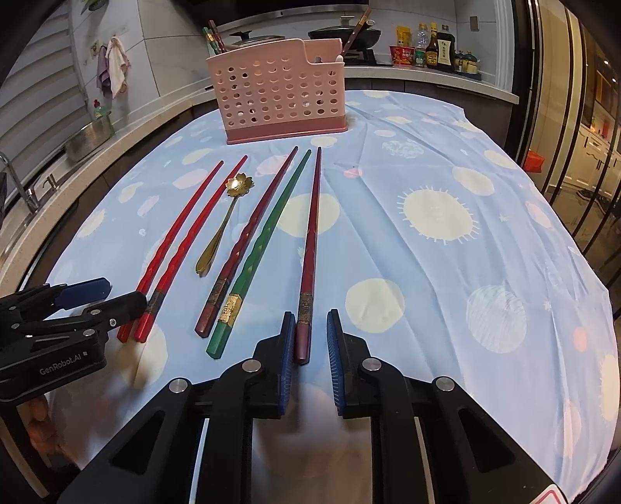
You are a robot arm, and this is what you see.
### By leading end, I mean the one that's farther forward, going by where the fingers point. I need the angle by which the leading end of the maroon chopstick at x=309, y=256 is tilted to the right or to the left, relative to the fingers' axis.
To the right by 4°.

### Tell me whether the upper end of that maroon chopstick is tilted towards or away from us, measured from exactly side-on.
Away from us.

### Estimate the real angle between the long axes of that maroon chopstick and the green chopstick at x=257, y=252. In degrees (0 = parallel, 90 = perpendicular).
9°.

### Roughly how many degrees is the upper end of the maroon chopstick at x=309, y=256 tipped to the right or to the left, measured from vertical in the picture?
To the right by 5°.

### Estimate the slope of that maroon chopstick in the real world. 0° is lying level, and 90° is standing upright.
1°.

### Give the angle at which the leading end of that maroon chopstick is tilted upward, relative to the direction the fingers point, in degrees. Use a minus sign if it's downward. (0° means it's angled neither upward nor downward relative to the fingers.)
35

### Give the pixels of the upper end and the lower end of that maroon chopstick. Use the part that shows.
x=319, y=147 and x=300, y=365

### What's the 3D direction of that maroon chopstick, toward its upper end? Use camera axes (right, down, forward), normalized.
[0.07, -0.74, 0.67]

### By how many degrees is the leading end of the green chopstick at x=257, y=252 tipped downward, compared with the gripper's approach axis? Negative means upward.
-35

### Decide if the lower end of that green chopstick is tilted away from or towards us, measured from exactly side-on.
Towards us.

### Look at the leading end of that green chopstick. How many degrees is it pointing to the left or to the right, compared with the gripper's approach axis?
To the right by 15°.

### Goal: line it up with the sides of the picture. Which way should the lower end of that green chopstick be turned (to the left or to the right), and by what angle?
Turn it to the right by 25°.

